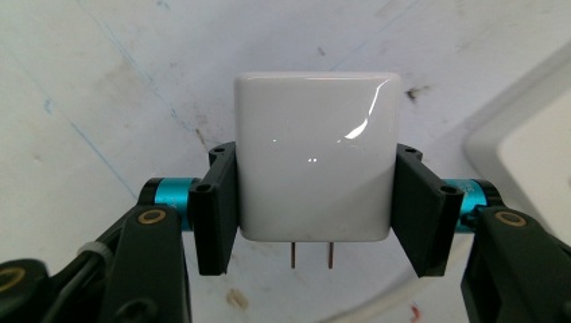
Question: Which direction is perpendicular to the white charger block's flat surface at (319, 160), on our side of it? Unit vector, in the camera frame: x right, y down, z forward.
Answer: x=0.01, y=0.20, z=-0.98

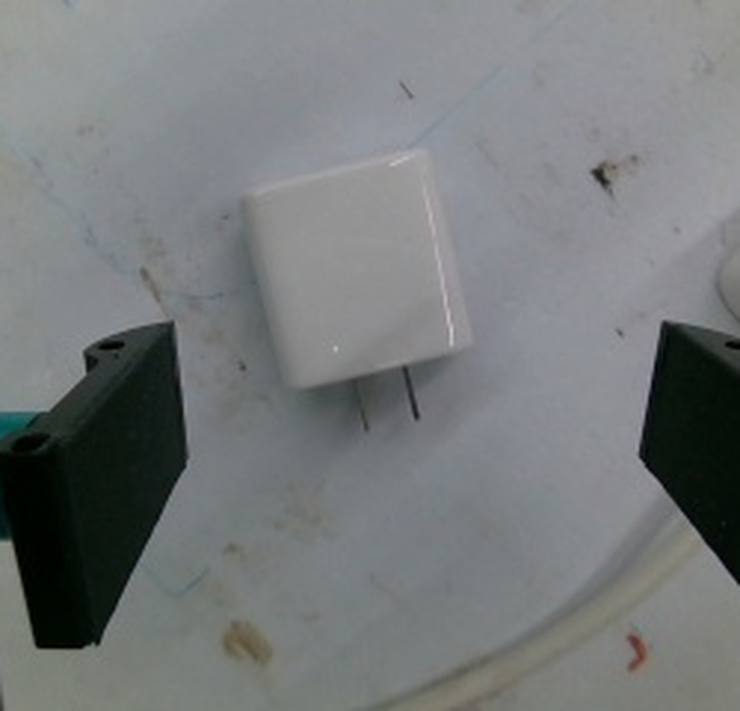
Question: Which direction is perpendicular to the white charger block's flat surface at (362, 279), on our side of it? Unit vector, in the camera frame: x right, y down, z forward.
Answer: x=0.00, y=0.05, z=-1.00

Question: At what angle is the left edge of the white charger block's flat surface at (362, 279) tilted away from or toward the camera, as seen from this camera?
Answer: away by 1°

